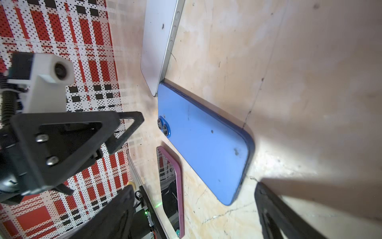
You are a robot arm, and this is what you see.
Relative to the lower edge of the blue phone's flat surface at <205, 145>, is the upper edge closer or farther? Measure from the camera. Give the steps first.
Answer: Normal (right, down, forward): x=-0.80, y=0.20, z=-0.57
Result: Closer
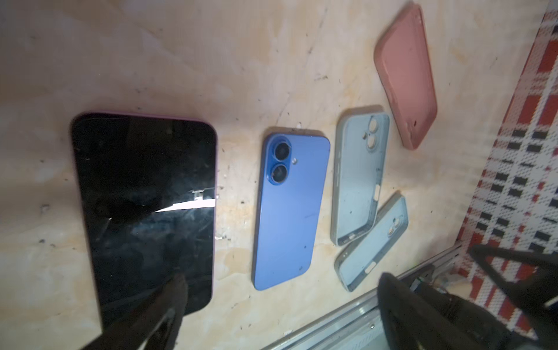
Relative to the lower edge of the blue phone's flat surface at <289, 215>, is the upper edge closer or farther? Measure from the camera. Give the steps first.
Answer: Normal (right, down, forward): x=0.50, y=0.30, z=-0.81
Result: Closer
